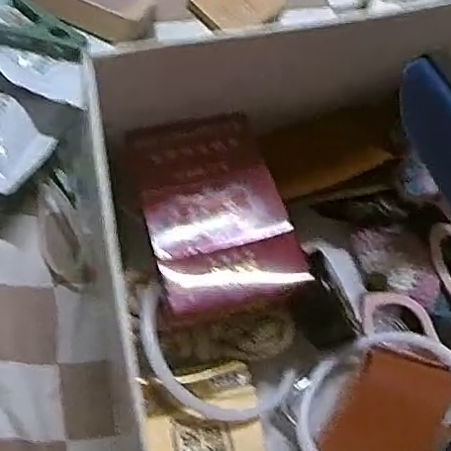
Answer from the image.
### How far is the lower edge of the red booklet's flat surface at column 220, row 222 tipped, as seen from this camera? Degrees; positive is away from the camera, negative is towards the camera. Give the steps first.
Normal (right, down, forward): (0.13, -0.42, -0.90)
Result: -25

